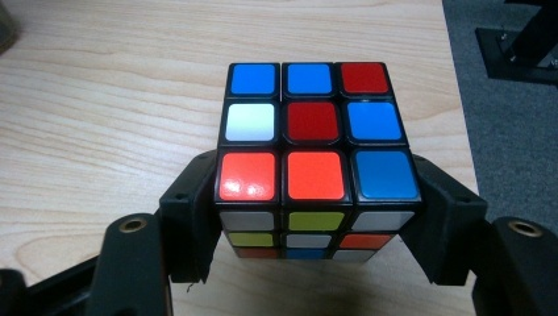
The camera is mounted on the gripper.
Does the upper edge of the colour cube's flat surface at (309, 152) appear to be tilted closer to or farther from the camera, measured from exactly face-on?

farther from the camera

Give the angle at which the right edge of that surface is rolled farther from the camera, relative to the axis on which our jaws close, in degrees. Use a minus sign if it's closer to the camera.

-1

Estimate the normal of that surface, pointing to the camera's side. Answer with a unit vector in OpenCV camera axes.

[0.00, -0.51, -0.86]

